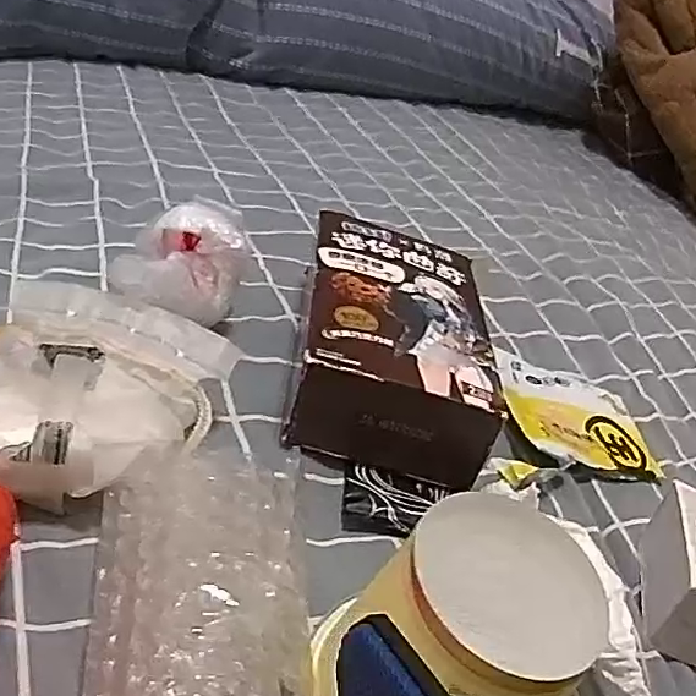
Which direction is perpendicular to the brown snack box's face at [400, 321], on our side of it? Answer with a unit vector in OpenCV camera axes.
(0.29, -0.80, -0.53)
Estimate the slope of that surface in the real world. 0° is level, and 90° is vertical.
2 degrees
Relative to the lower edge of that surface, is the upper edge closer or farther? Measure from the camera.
Farther
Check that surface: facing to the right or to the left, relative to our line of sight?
To the right
